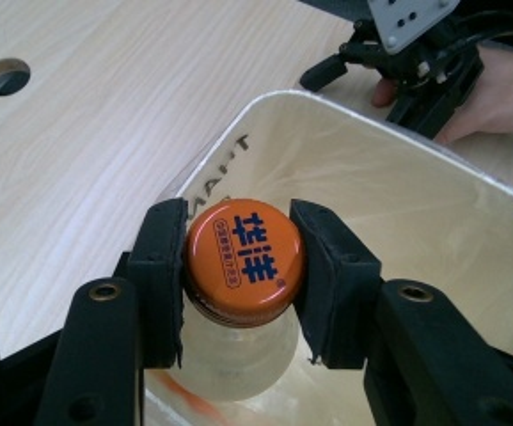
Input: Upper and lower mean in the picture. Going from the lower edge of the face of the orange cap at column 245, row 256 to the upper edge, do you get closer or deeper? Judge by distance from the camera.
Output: deeper
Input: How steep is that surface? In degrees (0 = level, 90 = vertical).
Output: 6°
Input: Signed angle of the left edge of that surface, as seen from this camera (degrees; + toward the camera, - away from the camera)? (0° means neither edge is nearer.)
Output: 5
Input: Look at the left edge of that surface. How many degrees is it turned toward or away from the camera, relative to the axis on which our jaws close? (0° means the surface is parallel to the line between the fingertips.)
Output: 0°
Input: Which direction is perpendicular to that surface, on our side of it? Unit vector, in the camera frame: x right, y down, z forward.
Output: x=0.11, y=-0.49, z=-0.86
